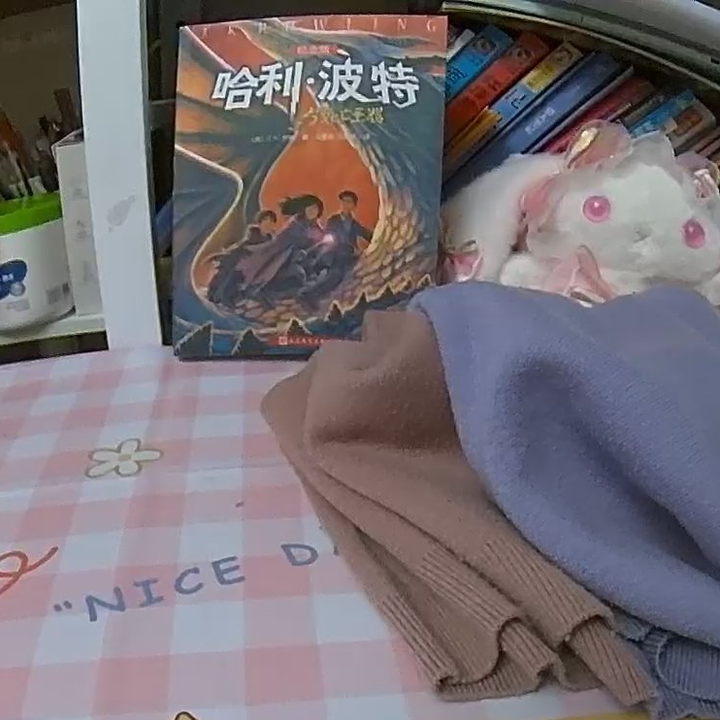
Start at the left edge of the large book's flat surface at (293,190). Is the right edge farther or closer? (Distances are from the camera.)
Closer

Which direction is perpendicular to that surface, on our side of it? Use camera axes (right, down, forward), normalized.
x=-0.13, y=0.12, z=-0.98

